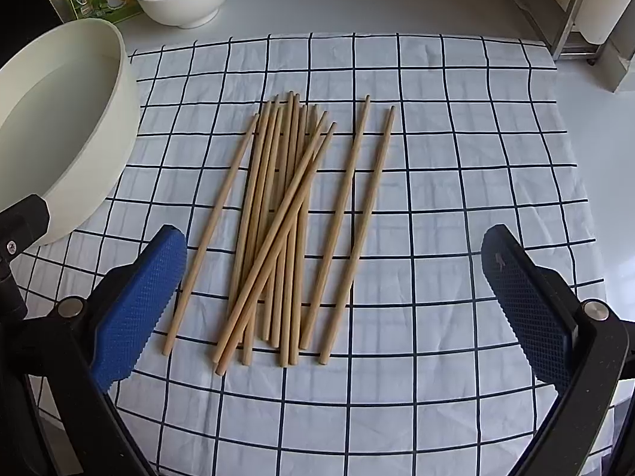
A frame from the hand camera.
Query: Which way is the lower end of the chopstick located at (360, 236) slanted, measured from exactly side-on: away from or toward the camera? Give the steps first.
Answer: Ends: lower (322, 364); upper (393, 106)
Axis, upper to lower (right, down, forward): (-0.29, 0.92, -0.26)
Result: toward
